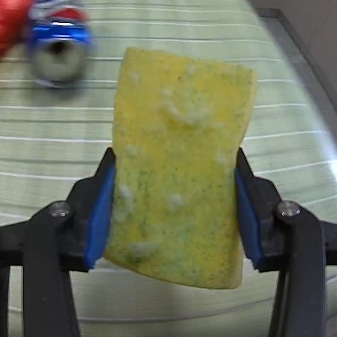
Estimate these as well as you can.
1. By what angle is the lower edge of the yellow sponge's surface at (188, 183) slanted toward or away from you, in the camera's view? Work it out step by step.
Normal (right, down, forward): x=-0.02, y=-0.14, z=-0.99
Result: Toward me by 5 deg.
